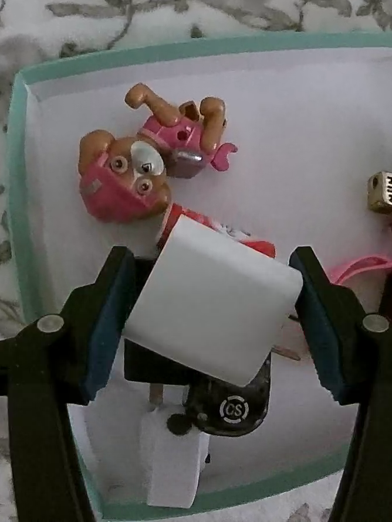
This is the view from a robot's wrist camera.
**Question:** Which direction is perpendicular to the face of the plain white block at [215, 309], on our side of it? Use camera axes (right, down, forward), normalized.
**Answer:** (-0.06, 0.14, -0.99)

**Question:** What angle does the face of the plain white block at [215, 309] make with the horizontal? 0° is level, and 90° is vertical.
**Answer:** 13°.

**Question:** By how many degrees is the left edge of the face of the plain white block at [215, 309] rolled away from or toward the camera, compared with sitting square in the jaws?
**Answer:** 2° away.

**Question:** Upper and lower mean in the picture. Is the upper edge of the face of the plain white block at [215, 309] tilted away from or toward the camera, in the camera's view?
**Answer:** Toward.

